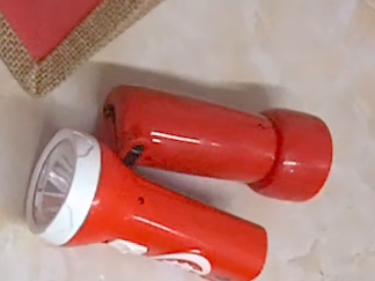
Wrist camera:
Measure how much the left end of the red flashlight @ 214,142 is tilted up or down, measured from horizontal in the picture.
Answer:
up by 13 deg
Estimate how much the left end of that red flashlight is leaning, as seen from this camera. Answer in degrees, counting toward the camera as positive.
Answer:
32
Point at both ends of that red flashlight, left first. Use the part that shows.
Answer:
100,117 and 330,168
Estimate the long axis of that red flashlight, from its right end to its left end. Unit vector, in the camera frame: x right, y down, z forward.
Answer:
x=-0.85, y=-0.18, z=-0.49
